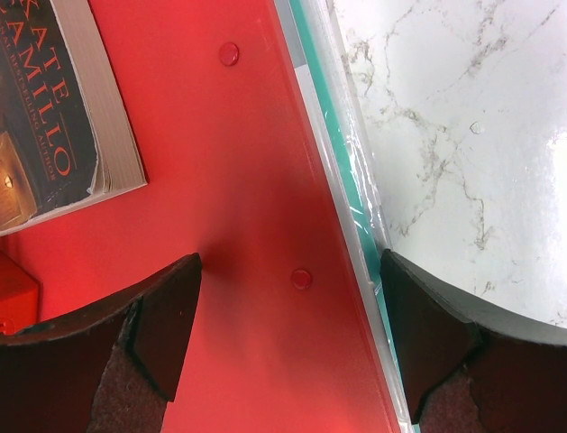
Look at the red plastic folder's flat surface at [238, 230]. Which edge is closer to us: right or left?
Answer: the right edge
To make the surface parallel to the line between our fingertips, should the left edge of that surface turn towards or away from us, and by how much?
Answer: turn it towards us by 18°
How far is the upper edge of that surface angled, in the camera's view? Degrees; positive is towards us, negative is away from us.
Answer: 15
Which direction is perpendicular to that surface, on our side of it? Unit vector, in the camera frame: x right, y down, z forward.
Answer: [-0.34, 0.19, -0.92]
